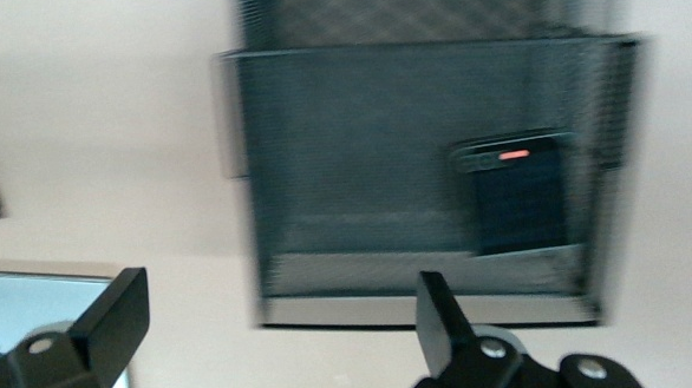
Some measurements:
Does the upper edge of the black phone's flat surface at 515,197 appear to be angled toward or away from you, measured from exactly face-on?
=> toward me
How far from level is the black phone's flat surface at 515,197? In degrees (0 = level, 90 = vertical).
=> 3 deg
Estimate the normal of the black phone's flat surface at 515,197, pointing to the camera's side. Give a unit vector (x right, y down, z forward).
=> x=0.01, y=0.38, z=-0.93
